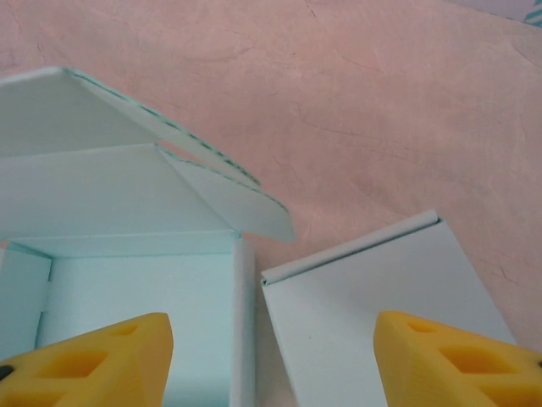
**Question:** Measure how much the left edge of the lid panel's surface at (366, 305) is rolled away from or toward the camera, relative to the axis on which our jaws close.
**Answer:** 9° away

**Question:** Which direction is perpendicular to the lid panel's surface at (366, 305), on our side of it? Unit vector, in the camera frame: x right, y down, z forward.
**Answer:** x=-0.16, y=-0.36, z=-0.92

